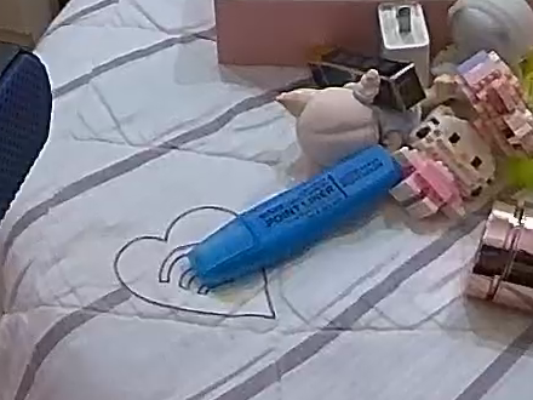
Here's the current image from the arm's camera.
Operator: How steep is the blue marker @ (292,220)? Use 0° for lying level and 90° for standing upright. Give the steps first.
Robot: Ends: left (186,275); right (396,160)
Axis, right to left (right, down, forward): [-0.84, 0.47, -0.28]
Up: [-0.01, -0.62, -0.78]
Result: 3 deg.
